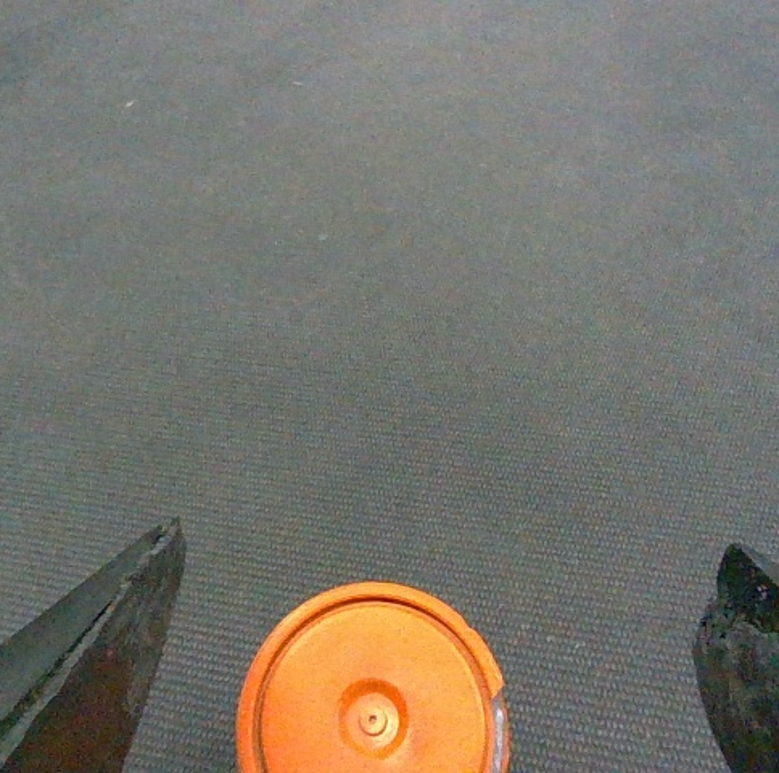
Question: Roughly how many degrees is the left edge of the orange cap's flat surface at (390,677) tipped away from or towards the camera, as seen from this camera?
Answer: 1° away from the camera.

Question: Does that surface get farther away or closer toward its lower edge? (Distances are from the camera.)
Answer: Closer.

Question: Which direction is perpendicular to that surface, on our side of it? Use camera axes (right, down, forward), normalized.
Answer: (-0.01, -0.57, -0.82)

